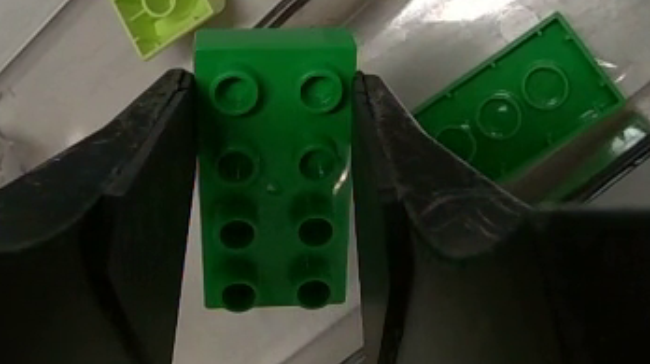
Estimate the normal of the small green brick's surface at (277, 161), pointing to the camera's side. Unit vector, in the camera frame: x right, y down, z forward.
x=0.10, y=0.50, z=-0.86
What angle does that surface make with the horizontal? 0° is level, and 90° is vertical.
29°.
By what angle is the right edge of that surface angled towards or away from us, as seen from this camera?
Away from us by 3°.
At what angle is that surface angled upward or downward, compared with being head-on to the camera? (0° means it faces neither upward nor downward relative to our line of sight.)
Downward by 29°.
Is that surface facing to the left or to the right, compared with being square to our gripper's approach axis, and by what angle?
To the right by 5°.
